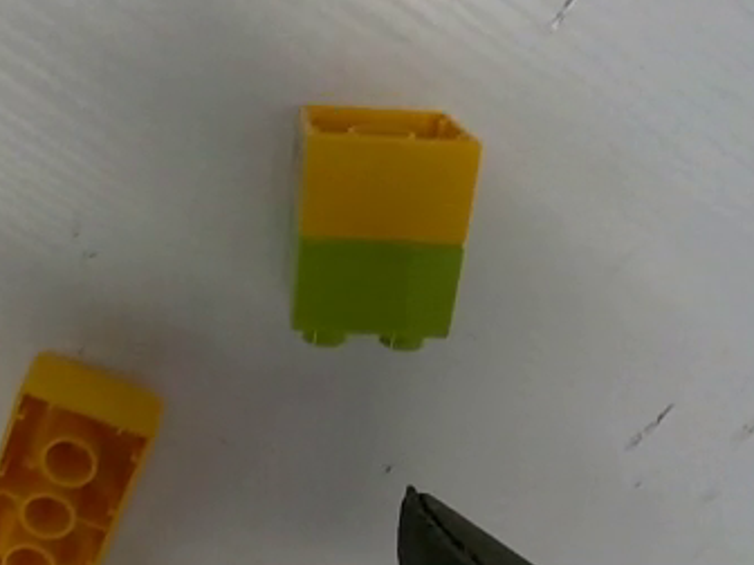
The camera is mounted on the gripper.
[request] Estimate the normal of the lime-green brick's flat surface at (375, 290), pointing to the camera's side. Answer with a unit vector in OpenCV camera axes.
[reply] x=0.16, y=0.34, z=-0.93
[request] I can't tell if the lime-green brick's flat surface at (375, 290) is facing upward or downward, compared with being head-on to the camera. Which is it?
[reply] down
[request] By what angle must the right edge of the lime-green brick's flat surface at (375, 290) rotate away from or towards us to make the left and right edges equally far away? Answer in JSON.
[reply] {"turn": "towards", "degrees": 10}
